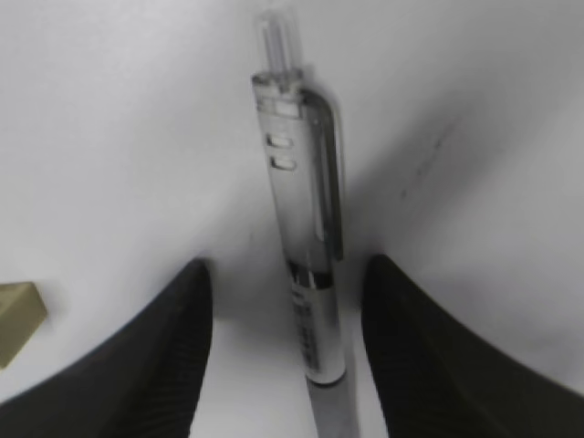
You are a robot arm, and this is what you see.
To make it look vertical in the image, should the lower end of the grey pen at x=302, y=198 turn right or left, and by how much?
Turn it 8° left.
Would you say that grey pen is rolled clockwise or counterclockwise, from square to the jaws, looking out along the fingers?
Counterclockwise.
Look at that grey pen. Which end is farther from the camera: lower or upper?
The lower end.
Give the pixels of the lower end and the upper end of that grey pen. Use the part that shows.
x=328, y=384 and x=276, y=10
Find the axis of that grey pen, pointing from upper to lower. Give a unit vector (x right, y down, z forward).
[0.14, 0.93, 0.35]
